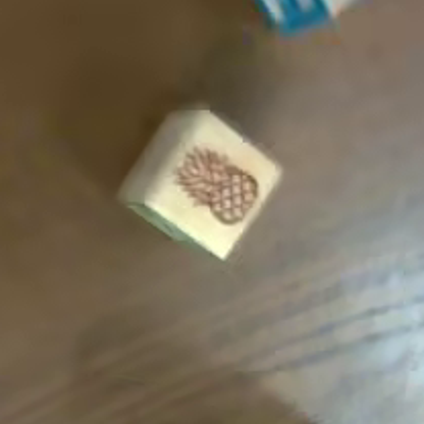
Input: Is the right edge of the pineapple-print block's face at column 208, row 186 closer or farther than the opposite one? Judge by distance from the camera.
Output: farther
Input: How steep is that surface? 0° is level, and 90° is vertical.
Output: 1°
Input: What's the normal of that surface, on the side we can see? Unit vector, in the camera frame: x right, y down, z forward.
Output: (0.35, 0.07, -0.93)
